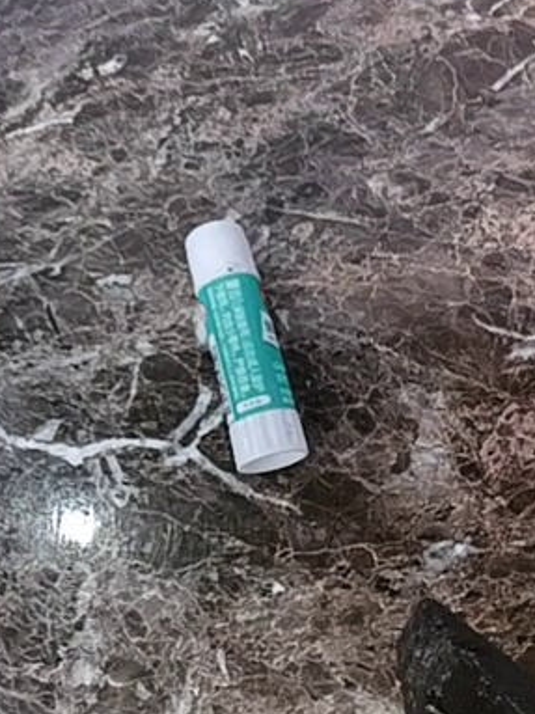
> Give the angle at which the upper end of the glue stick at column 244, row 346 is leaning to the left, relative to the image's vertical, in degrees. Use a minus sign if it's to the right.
15
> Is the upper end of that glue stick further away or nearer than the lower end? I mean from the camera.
Further away
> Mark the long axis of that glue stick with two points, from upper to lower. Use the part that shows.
column 210, row 223 and column 276, row 470
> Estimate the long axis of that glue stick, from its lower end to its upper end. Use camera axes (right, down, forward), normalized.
(-0.25, -0.90, 0.36)
